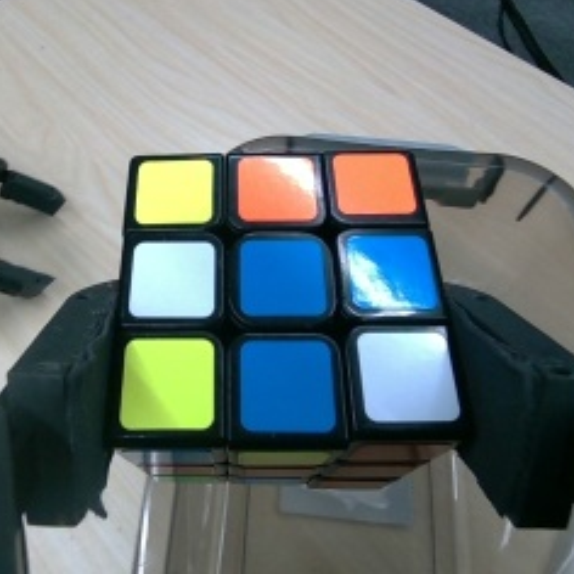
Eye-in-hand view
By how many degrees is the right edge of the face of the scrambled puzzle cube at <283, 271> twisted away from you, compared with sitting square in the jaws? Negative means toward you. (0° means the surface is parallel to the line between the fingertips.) -1
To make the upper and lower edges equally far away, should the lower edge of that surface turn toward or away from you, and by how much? Turn it away from me by 26°
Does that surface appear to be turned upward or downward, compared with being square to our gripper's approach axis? Upward
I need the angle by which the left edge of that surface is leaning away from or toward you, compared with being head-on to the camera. Toward me by 6°
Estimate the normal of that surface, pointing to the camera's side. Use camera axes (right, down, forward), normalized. (0.09, -0.41, -0.91)
